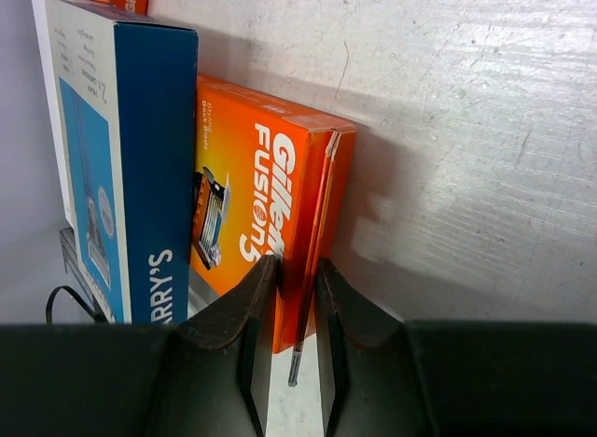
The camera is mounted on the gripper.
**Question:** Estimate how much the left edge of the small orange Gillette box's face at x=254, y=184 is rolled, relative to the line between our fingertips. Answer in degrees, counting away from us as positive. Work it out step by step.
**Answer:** Normal (right, down, forward): [-0.74, 0.21, -0.64]
Line between the fingertips: [1.00, 0.00, 0.01]
Result: 48

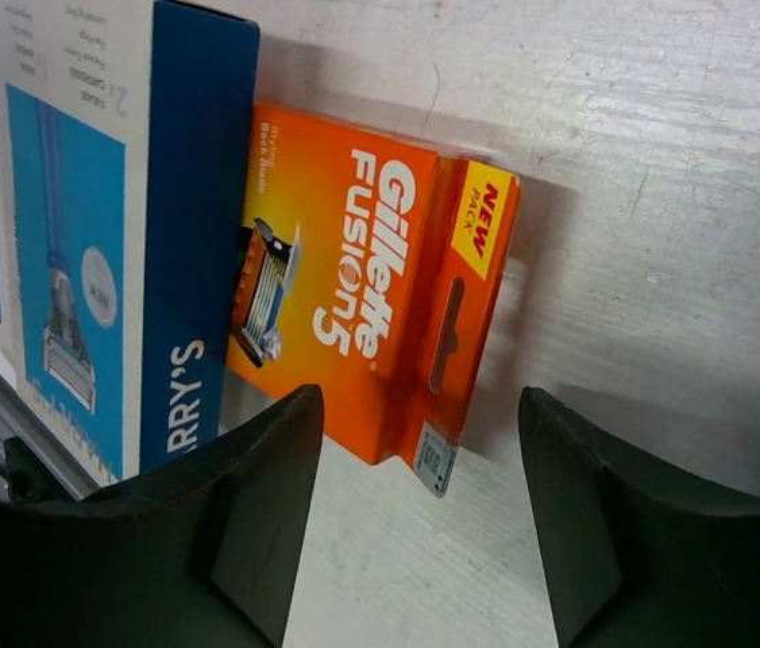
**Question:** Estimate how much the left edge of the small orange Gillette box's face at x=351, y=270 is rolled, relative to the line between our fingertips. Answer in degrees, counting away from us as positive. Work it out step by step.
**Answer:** Normal (right, down, forward): [-0.64, 0.20, -0.74]
Line between the fingertips: [1.00, 0.01, -0.07]
Result: 36

